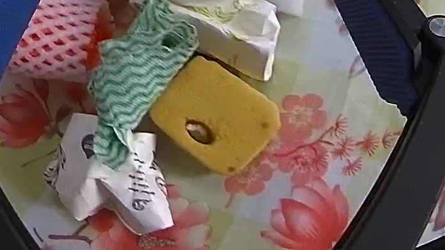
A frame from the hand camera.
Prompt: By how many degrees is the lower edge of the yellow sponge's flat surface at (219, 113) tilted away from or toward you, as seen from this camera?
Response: 5 degrees toward me

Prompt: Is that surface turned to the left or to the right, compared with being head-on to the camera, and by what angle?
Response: 3 degrees to the right

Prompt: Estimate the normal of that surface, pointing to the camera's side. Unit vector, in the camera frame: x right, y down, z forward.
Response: [0.06, -0.06, -1.00]

